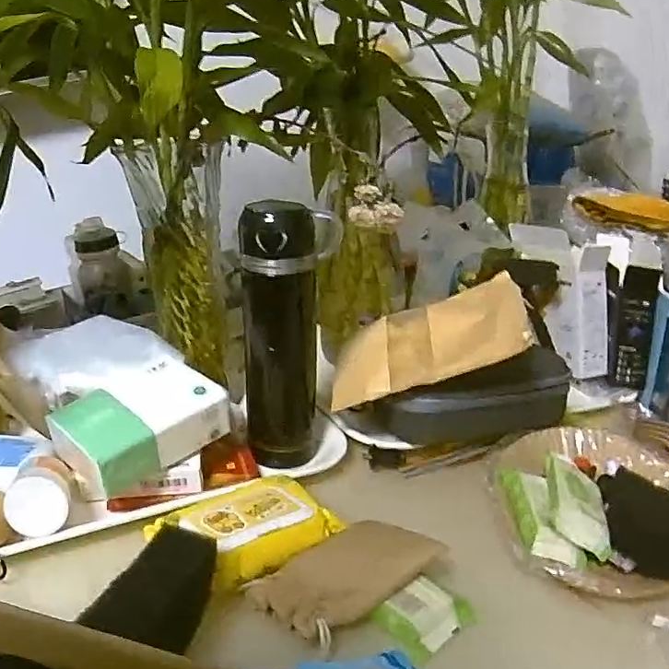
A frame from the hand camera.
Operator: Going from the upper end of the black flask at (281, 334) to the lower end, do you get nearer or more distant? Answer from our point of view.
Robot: more distant
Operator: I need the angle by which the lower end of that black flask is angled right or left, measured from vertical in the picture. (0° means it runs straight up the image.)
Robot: right by 2 degrees
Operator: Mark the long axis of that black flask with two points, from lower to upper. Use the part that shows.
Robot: (283, 471) and (275, 199)
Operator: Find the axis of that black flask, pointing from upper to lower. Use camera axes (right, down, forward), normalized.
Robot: [-0.03, 0.93, 0.36]
